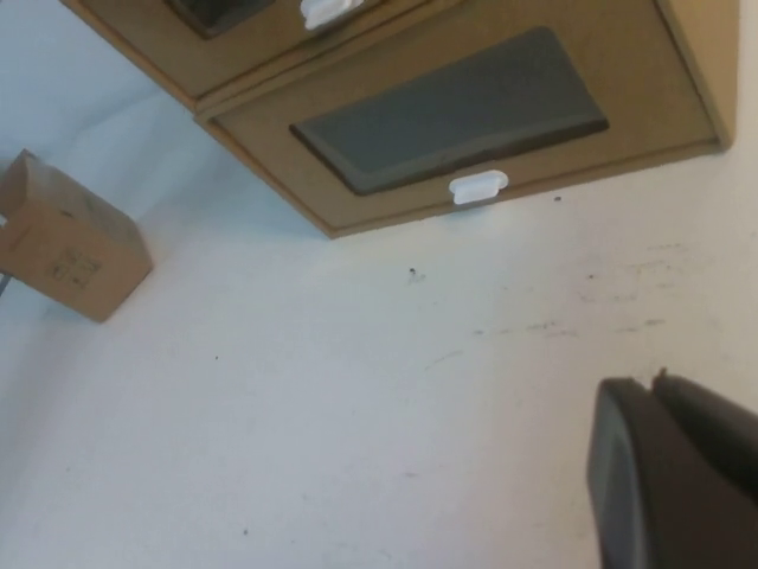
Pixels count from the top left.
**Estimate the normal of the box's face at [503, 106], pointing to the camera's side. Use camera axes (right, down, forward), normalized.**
(-0.30, 0.86, -0.42)

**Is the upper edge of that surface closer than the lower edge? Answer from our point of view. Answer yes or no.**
yes

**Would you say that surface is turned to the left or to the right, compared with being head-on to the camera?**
left

